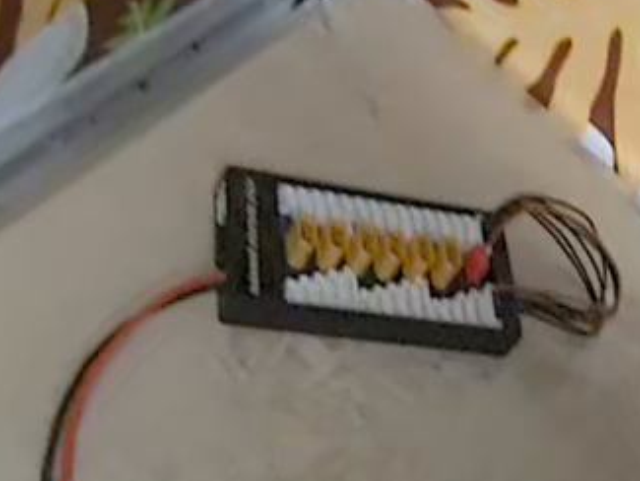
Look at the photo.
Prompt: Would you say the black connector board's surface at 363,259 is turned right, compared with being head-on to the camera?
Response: Yep.

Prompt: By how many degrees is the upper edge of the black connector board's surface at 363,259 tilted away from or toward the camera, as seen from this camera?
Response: Away from the camera by 32 degrees.

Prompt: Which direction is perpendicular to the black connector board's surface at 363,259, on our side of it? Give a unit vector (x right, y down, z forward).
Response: x=0.32, y=-0.51, z=-0.80

